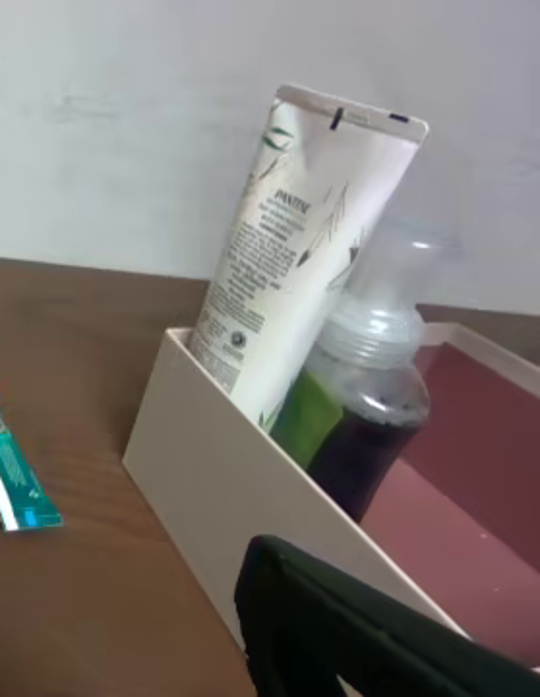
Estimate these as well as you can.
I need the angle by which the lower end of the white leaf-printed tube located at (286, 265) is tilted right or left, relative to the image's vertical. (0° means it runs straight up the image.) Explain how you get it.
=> Ends: lower (218, 410); upper (363, 97)
Result: Left by 25 deg
